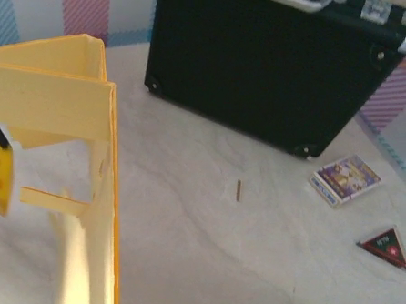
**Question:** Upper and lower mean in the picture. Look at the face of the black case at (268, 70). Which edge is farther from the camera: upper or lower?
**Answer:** The lower edge.

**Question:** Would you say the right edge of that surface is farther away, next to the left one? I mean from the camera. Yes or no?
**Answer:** No.

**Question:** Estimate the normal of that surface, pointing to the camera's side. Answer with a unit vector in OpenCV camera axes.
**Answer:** [-0.37, 0.66, -0.65]

